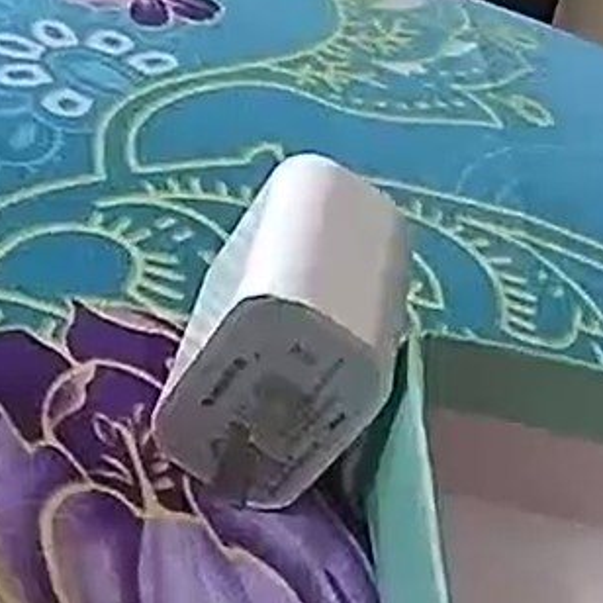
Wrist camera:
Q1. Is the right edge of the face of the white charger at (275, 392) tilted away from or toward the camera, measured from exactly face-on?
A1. toward

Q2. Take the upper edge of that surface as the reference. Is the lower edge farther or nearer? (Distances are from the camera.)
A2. farther

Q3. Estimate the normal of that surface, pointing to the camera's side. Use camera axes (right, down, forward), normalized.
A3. (-0.17, 0.52, -0.84)

